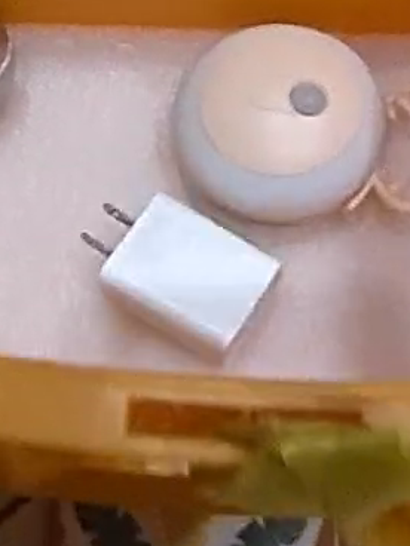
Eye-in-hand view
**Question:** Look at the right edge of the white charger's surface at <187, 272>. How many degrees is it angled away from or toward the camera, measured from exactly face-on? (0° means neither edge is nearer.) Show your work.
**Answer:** Normal (right, down, forward): x=-0.03, y=-0.29, z=-0.96
Result: 3 degrees toward.

